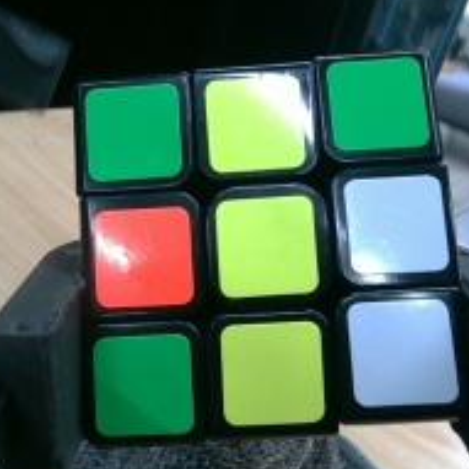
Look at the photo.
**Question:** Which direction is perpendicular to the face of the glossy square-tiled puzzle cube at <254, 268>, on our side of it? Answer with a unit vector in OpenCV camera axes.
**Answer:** [-0.01, -0.13, -0.99]

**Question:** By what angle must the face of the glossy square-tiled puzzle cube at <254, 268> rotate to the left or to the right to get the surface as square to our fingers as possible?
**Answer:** Turn it 3° to the right

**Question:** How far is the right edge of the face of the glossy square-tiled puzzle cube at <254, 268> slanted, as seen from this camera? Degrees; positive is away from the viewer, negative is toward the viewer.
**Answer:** 2

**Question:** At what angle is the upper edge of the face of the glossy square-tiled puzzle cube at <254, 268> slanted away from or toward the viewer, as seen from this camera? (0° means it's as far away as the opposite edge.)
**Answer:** 4° away from the viewer

